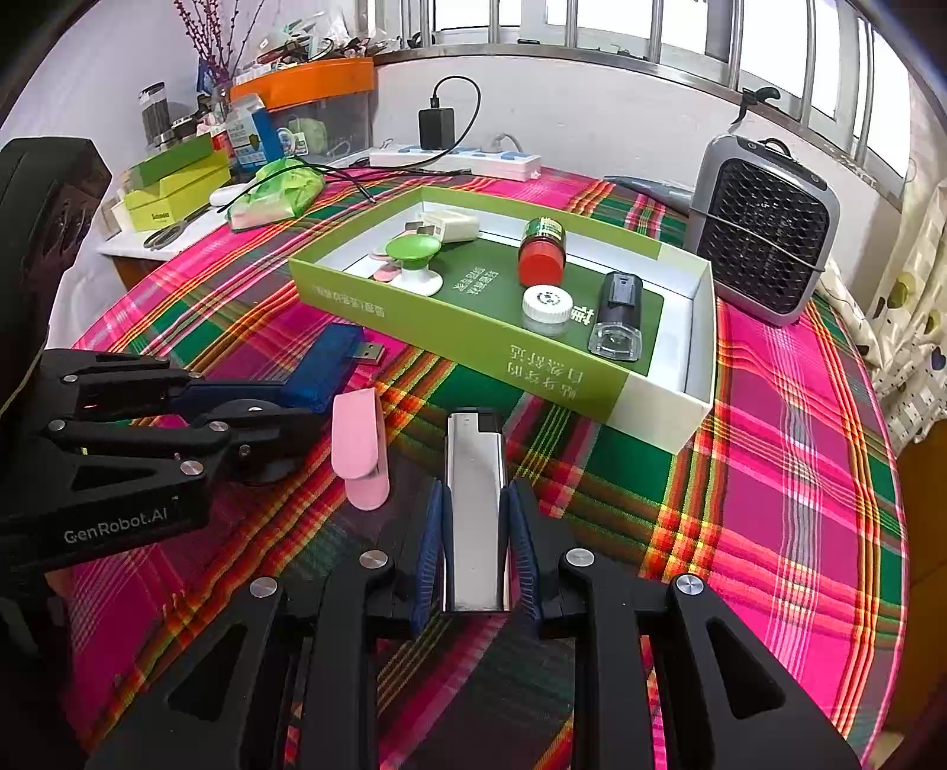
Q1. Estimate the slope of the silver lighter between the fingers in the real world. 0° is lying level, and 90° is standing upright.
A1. 2 degrees.

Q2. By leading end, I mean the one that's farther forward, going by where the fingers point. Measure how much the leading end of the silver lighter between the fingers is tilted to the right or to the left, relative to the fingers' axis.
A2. 1 degree left.

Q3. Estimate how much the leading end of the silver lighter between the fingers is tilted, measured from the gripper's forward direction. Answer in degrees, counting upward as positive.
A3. 37

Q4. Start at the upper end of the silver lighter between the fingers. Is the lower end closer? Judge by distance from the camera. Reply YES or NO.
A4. YES

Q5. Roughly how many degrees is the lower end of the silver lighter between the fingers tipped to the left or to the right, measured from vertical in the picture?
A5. 1 degree right.

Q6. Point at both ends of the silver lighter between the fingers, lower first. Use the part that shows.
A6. column 478, row 612 and column 473, row 407

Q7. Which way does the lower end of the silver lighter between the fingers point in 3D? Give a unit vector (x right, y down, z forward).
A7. (0.02, 0.76, -0.65)

